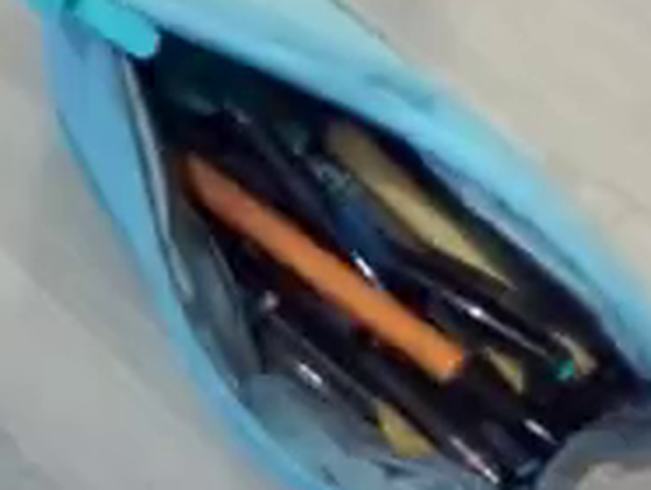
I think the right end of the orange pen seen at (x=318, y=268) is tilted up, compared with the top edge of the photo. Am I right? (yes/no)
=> No.
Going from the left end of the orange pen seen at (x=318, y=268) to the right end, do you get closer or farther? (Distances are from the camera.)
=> Closer.
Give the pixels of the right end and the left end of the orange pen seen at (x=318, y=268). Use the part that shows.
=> (x=459, y=373) and (x=179, y=164)
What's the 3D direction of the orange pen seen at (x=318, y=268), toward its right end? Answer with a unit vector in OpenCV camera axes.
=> [0.76, 0.57, -0.32]
